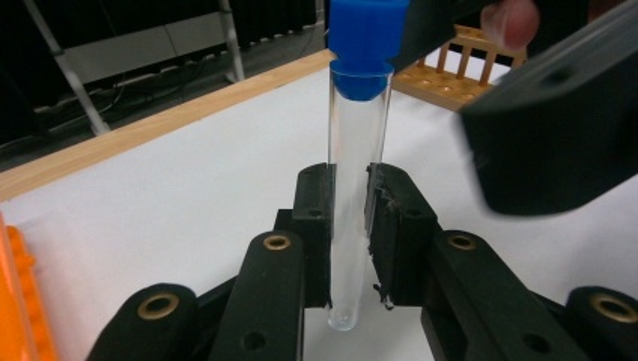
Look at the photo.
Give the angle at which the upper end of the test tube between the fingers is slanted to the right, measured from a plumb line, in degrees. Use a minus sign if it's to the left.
1
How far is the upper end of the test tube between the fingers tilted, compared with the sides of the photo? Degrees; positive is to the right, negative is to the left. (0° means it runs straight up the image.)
4
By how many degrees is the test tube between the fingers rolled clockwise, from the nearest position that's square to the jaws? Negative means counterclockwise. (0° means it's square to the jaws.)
0
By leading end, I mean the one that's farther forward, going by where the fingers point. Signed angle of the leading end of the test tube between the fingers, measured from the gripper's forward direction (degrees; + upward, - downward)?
-74
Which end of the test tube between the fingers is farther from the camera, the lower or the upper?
Lower.
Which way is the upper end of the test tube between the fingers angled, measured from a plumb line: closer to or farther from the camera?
Farther.
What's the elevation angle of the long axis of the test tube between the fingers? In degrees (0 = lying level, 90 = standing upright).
81 degrees.
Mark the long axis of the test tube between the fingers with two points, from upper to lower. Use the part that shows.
x=360, y=61 and x=343, y=329
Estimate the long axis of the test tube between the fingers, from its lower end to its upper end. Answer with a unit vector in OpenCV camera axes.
[-0.01, -0.83, -0.55]
